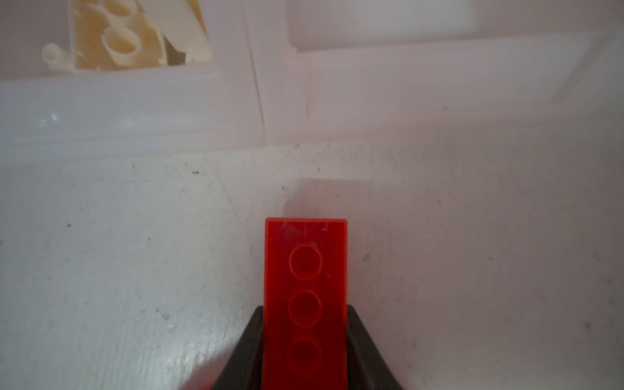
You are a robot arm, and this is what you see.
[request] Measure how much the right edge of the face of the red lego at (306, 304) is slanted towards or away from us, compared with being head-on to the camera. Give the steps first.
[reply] Normal (right, down, forward): (0.04, -0.11, -0.99)
Result: Away by 1°.
